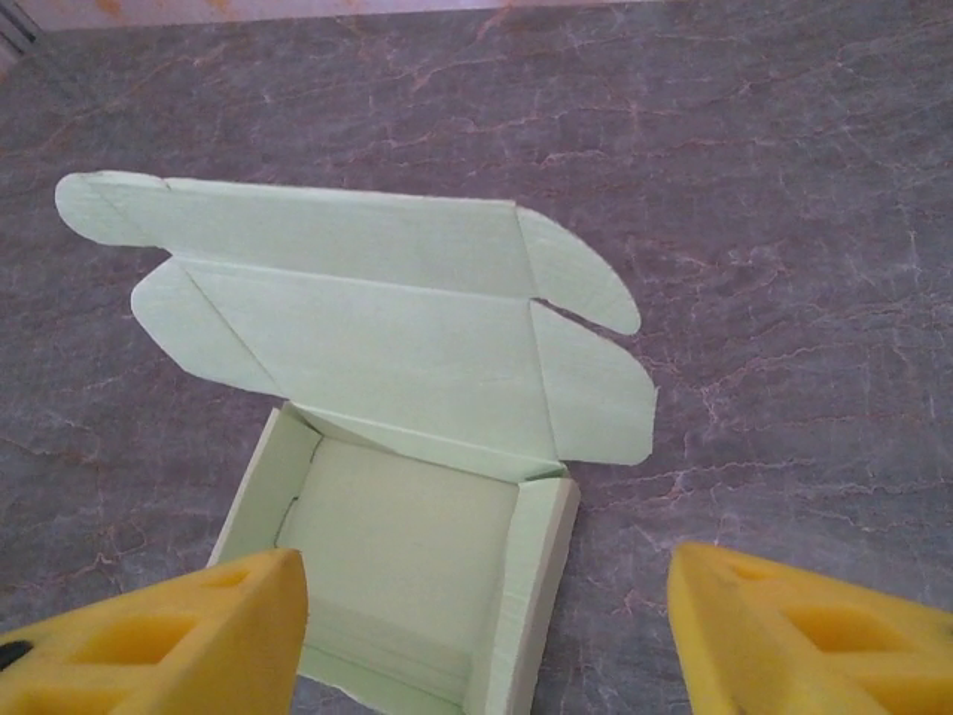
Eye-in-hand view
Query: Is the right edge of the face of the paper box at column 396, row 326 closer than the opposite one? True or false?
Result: True.
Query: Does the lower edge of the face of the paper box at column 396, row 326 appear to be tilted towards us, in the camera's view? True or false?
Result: False.
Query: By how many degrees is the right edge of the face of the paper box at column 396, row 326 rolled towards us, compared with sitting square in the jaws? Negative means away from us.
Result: 17
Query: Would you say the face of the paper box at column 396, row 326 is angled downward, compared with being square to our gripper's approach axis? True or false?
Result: True.
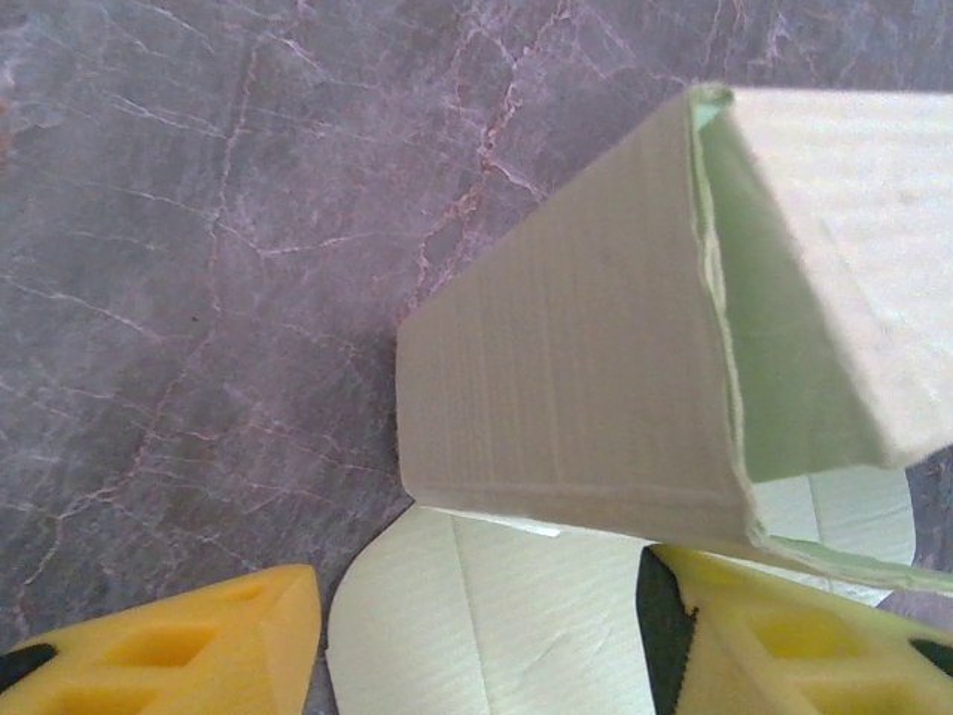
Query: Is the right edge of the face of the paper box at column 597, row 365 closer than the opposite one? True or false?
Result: True.
